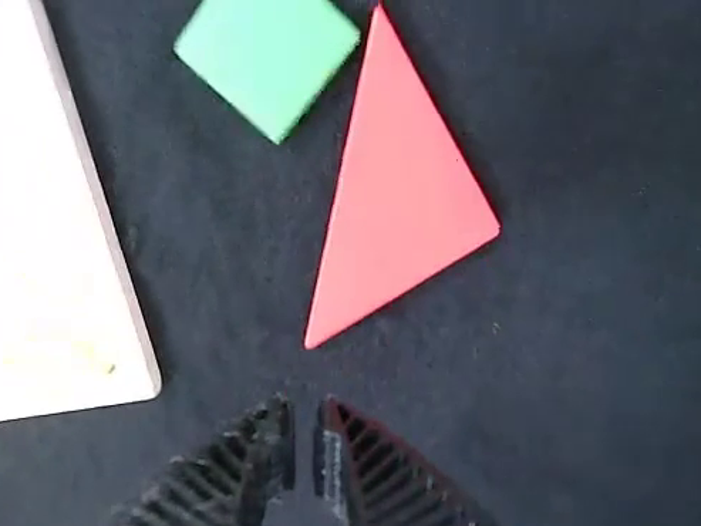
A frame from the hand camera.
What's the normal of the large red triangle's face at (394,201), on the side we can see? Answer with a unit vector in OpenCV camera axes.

[-0.04, 0.31, -0.95]

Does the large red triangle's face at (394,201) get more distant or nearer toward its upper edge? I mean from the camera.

nearer

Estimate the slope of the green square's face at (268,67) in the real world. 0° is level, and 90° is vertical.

2 deg

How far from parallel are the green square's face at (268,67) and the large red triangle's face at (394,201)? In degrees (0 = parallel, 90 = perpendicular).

3 deg

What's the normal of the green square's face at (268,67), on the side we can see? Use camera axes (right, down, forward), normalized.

[-0.02, 0.26, -0.97]

